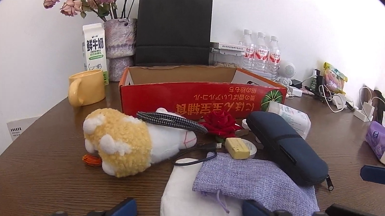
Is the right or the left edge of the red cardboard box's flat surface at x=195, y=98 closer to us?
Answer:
left
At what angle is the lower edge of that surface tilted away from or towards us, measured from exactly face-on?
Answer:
away by 21°
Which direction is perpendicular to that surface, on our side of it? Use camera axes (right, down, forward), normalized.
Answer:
[0.28, 0.39, -0.88]
